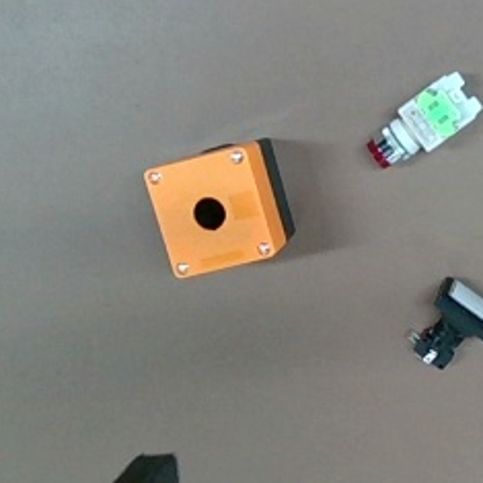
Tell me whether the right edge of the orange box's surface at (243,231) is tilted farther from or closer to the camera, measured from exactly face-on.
closer

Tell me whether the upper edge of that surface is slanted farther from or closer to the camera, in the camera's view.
closer

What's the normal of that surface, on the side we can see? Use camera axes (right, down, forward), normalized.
[-0.27, 0.23, -0.93]

